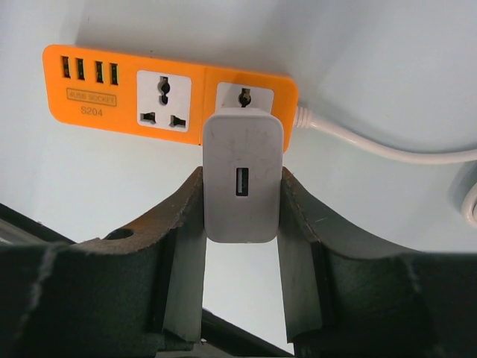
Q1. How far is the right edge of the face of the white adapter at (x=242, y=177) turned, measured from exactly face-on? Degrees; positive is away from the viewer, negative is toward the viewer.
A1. 1

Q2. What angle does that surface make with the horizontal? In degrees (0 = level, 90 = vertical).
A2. 8°

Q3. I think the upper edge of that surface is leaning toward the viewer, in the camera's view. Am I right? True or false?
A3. True

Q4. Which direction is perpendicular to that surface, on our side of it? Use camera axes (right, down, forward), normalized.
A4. x=0.01, y=0.21, z=-0.98

